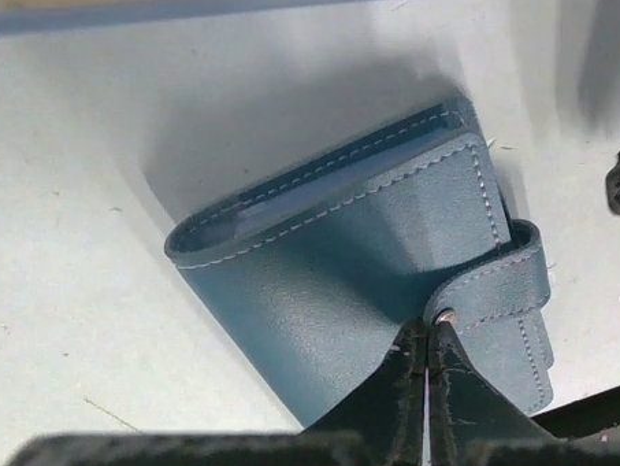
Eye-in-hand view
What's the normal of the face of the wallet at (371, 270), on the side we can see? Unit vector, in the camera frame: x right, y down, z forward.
[0.15, 0.49, -0.86]

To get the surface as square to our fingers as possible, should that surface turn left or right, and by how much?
turn it left by 19 deg

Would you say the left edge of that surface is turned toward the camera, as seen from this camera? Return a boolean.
true

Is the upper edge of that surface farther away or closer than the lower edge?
closer

